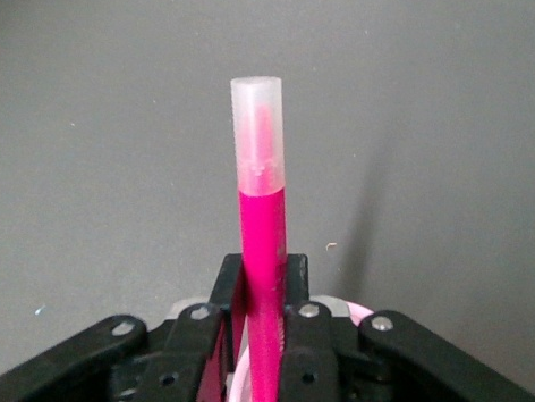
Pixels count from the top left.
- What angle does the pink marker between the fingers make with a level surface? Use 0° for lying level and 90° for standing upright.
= 30°
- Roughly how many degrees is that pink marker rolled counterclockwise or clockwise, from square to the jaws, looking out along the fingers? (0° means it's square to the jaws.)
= CCW by 1°
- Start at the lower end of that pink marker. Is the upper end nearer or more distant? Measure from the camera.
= Nearer
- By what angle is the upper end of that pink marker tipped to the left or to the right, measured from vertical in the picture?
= Left by 2°
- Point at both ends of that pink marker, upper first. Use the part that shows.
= (x=258, y=78) and (x=270, y=401)
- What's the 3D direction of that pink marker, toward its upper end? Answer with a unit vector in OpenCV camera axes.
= x=-0.04, y=-0.97, z=-0.24
